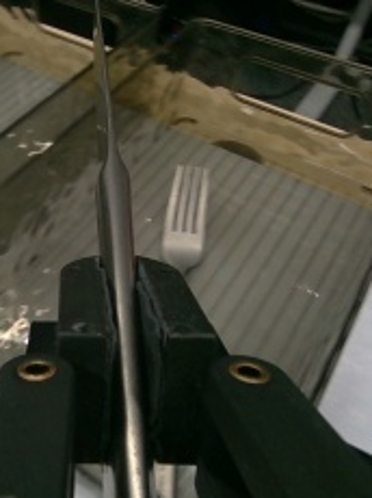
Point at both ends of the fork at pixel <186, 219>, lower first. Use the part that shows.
<180, 271> and <192, 165>
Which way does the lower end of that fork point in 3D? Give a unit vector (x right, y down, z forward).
x=-0.08, y=0.81, z=-0.58
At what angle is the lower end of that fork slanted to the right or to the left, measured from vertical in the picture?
left by 6°
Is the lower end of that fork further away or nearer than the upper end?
nearer
